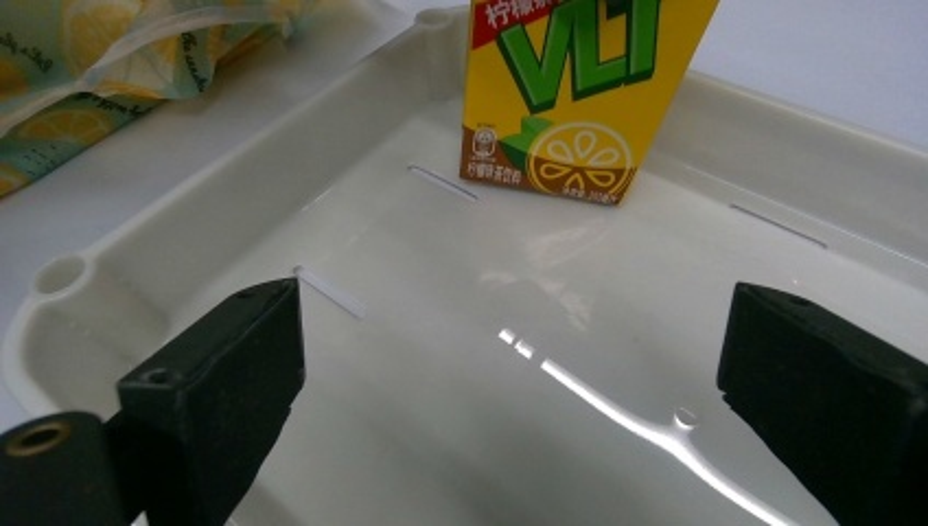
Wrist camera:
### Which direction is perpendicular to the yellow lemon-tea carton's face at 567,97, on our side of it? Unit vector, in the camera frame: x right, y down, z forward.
(-0.22, 0.75, -0.62)

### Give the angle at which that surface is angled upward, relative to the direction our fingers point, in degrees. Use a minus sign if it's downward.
-33

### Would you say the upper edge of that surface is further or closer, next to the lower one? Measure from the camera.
closer

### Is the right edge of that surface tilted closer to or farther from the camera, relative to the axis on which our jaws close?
closer

